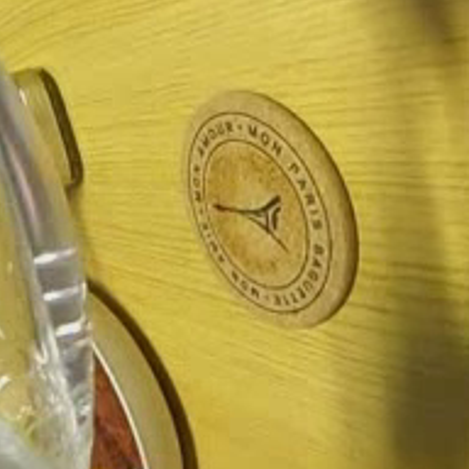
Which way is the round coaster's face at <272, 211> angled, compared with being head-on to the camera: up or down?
down
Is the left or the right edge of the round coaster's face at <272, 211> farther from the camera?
left
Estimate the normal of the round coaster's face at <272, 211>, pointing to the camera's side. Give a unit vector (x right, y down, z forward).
(-0.82, 0.32, -0.47)
